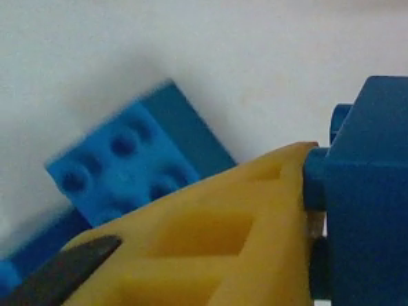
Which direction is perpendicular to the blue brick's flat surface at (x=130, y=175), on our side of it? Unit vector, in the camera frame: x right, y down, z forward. [-0.34, 0.32, -0.88]
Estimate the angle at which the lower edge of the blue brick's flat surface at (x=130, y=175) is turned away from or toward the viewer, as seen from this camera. 22 degrees away
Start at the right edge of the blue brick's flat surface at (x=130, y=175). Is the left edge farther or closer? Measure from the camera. Farther
